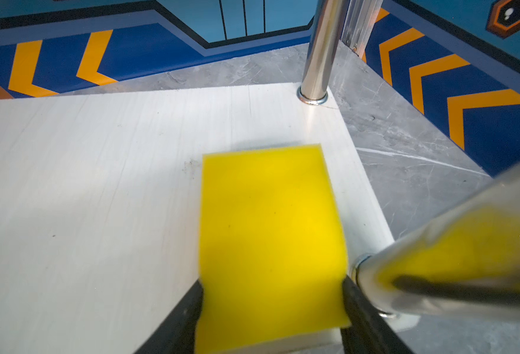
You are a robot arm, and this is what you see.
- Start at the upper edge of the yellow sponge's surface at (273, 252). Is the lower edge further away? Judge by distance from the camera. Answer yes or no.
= No
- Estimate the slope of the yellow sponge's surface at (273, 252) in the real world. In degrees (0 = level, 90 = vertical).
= 3°
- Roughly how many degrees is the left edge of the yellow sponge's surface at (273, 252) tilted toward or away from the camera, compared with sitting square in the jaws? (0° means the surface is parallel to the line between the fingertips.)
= 2° toward
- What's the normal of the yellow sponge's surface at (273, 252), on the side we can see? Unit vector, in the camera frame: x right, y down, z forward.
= (-0.03, -0.48, -0.88)
